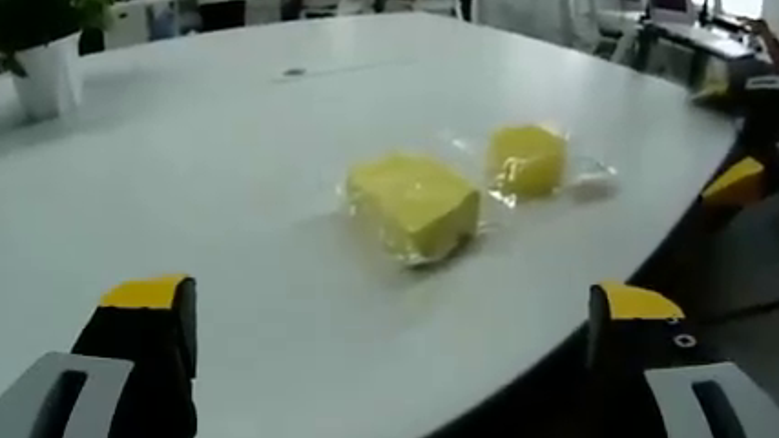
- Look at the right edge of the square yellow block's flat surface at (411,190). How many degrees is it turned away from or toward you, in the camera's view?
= 5° away from me.
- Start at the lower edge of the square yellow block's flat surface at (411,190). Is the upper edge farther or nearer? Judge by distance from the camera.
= Farther.
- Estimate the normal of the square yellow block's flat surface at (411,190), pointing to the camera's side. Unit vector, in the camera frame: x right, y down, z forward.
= x=0.02, y=-0.75, z=-0.66
